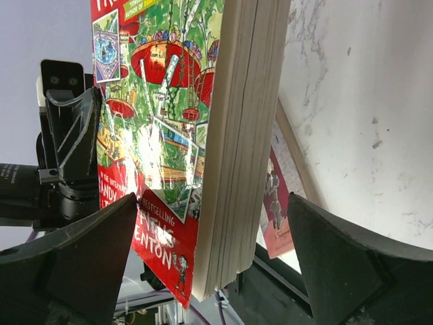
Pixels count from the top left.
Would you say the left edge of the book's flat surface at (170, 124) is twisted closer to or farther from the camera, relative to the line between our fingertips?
farther
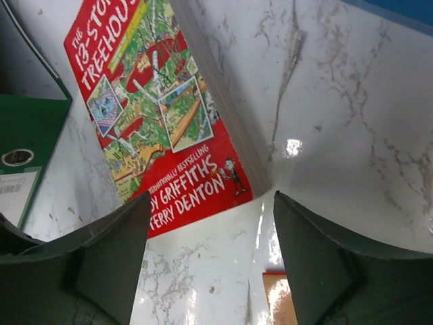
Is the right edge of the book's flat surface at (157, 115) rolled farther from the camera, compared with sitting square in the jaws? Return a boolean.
false
